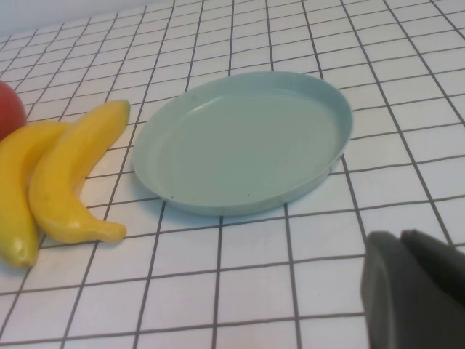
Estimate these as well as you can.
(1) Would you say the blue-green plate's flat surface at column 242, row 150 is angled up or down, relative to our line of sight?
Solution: Up
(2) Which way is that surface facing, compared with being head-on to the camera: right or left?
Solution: Left
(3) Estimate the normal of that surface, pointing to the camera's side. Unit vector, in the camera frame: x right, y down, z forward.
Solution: x=-0.20, y=-0.74, z=-0.64
